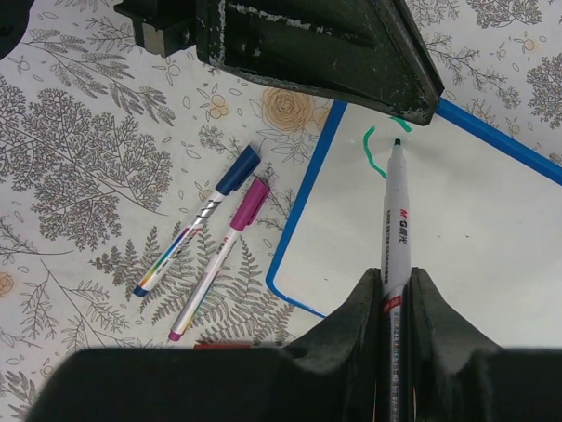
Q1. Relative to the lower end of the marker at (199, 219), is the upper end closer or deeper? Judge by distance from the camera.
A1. closer

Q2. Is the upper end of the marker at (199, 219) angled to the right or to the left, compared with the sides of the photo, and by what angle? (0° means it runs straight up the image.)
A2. right by 40°

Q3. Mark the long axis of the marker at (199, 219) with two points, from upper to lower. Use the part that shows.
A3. (256, 151) and (136, 295)

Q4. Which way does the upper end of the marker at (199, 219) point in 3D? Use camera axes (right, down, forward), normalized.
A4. x=0.62, y=-0.78, z=-0.12

